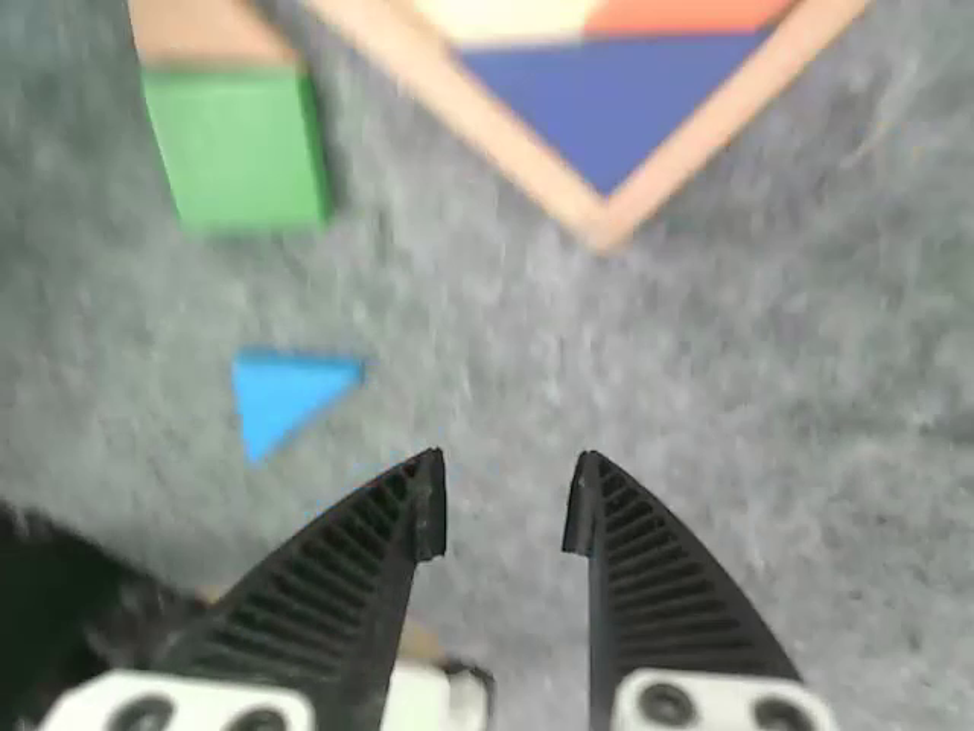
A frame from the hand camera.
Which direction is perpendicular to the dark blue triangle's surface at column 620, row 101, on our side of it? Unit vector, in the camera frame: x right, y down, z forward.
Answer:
[-0.03, 0.46, -0.89]
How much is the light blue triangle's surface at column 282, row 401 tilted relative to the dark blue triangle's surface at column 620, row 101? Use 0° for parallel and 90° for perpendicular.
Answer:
3°
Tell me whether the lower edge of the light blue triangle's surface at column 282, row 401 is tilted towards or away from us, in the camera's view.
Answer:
away from us
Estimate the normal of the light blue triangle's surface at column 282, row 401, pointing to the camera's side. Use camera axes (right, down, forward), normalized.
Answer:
[-0.03, 0.50, -0.86]
